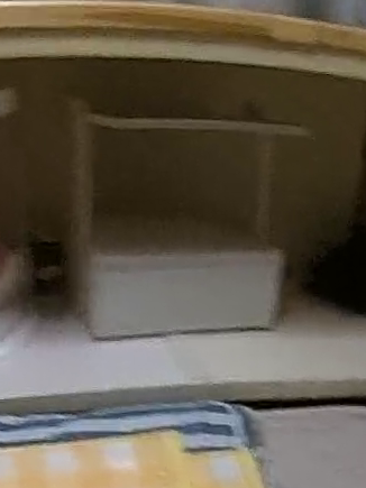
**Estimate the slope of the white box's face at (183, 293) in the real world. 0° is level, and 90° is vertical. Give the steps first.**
Normal (right, down, forward): [0.33, 0.27, -0.90]
Up: [0.11, -0.91, -0.40]
Result: 82°

